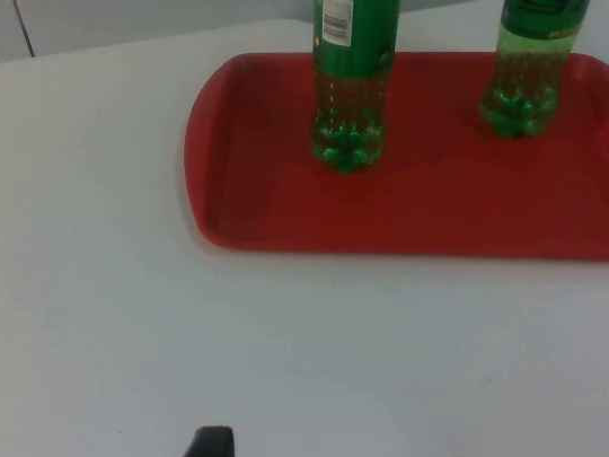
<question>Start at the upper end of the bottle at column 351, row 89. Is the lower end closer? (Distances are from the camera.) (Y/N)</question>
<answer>N</answer>
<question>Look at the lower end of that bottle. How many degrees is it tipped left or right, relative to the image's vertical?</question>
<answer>left by 5°</answer>
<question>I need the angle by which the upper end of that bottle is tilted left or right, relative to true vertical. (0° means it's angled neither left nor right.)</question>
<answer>0°</answer>
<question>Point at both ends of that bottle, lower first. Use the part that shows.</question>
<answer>column 344, row 171 and column 358, row 0</answer>
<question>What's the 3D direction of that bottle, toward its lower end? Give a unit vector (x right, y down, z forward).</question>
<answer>(0.00, 0.64, 0.77)</answer>
